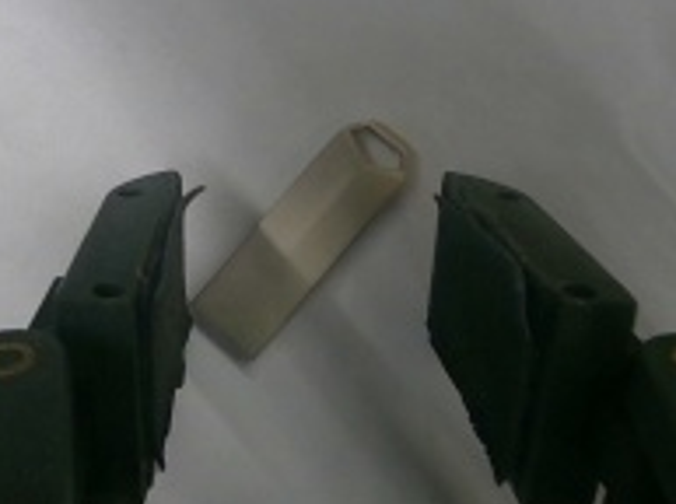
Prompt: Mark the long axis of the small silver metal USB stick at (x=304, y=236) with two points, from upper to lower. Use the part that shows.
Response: (x=395, y=132) and (x=214, y=339)

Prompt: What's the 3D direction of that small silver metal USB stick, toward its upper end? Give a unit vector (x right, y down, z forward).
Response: x=0.64, y=-0.75, z=0.19

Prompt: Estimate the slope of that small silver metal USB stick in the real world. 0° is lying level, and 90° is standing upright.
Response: 4 degrees

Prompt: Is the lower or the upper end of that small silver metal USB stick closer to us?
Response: The lower end

